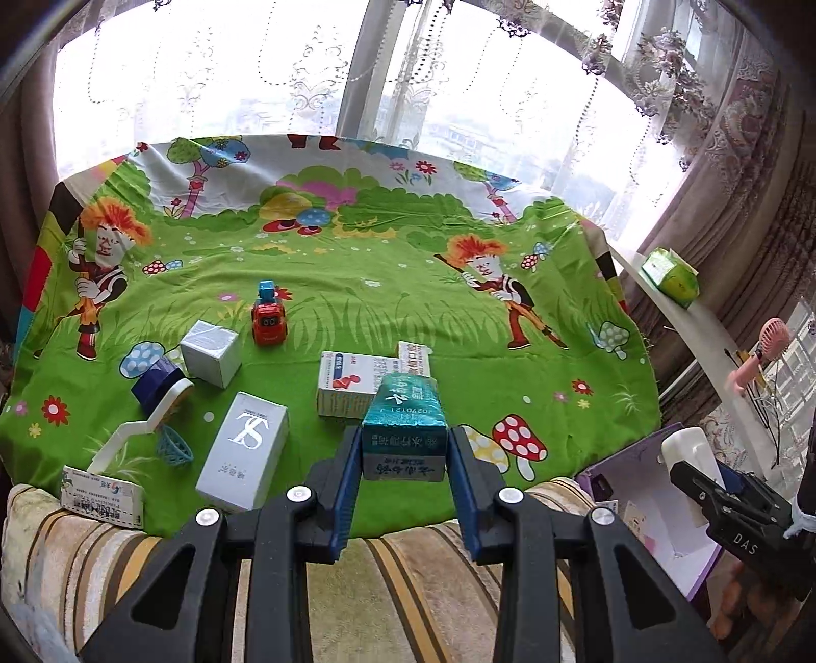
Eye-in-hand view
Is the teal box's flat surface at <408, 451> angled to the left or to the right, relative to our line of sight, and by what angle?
2 deg right

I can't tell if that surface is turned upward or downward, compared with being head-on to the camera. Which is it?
down

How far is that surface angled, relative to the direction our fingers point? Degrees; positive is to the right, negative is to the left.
0

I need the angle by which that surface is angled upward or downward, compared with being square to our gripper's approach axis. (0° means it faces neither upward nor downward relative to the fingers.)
4 deg up

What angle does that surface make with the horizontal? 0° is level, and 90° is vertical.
56 deg

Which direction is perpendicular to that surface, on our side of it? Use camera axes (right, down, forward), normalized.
(0.03, 0.13, -0.99)

